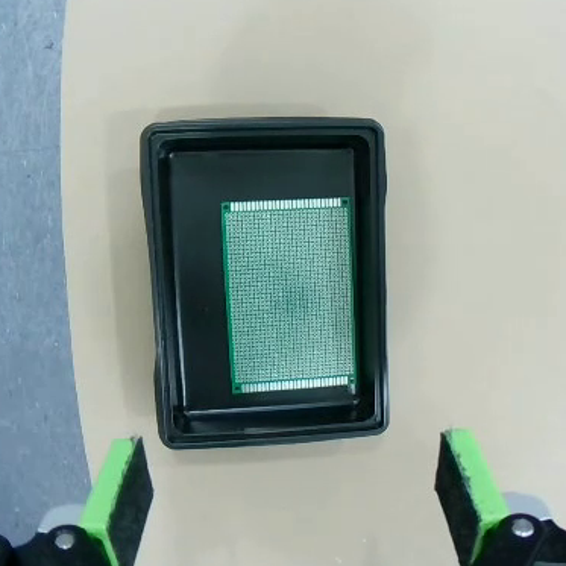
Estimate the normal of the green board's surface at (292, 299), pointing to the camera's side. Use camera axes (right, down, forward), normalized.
x=0.10, y=0.11, z=-0.99
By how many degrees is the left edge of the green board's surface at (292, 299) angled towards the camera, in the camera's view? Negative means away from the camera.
7
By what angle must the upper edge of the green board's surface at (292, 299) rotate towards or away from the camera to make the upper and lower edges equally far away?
Turn it 8 degrees away from the camera
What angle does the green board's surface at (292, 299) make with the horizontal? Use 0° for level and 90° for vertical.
1 degree
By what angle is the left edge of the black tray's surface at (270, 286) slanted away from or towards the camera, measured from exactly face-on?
4 degrees towards
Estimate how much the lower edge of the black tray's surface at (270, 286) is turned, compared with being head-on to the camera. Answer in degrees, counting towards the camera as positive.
-6
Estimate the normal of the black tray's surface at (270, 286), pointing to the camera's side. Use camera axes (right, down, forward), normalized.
x=0.10, y=0.11, z=-0.99
